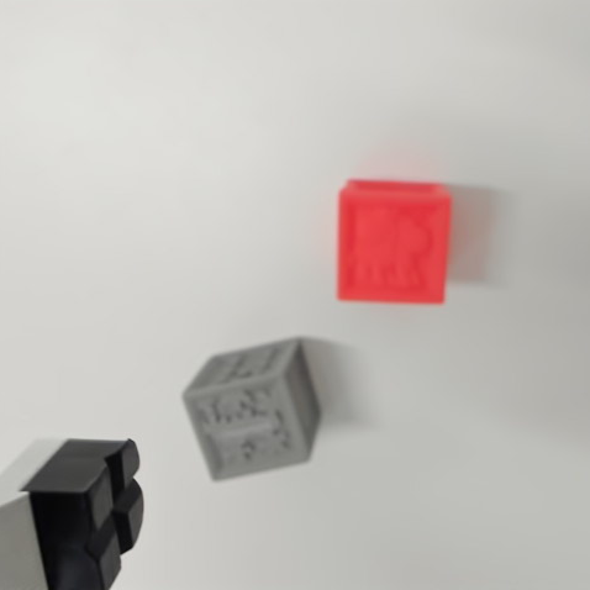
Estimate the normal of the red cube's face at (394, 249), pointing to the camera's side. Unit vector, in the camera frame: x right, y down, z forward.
(-0.09, 0.26, -0.96)
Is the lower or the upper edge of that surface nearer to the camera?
upper
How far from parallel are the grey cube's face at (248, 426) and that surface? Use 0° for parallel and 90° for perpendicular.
6°
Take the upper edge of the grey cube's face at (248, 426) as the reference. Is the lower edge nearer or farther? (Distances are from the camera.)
farther
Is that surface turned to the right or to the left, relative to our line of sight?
left
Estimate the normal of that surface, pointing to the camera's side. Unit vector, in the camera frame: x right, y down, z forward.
(-0.20, 0.25, -0.95)
